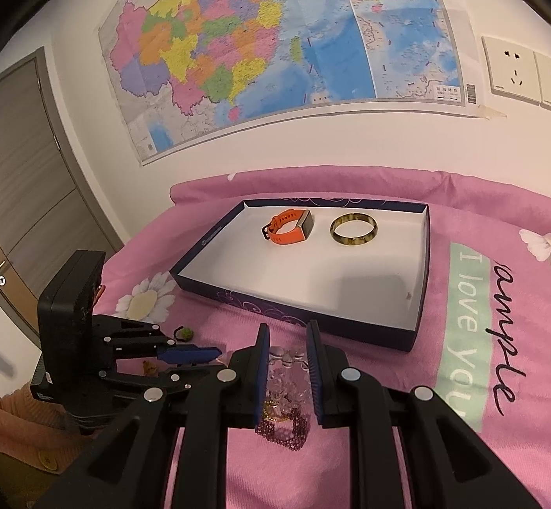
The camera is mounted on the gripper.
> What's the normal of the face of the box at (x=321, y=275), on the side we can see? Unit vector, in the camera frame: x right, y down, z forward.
x=-0.30, y=-0.74, z=-0.61
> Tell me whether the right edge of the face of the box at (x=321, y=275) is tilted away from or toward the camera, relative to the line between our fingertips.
toward
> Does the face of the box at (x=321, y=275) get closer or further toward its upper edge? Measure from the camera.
further
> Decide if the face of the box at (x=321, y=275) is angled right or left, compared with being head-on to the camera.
left
